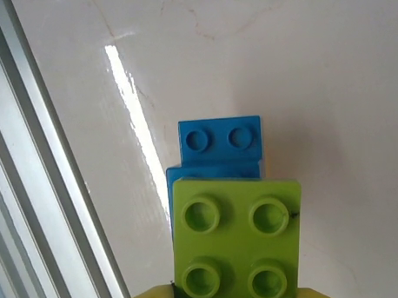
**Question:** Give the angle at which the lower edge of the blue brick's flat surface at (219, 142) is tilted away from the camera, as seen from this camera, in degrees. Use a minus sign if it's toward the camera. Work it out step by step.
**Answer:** Normal (right, down, forward): x=-0.14, y=0.13, z=-0.98
Result: 6

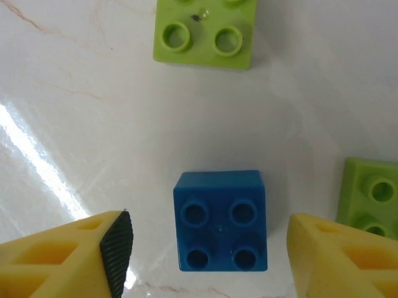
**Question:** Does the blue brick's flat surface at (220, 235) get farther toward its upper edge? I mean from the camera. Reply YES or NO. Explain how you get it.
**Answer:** Normal (right, down, forward): x=-0.10, y=0.19, z=-0.98
Result: NO

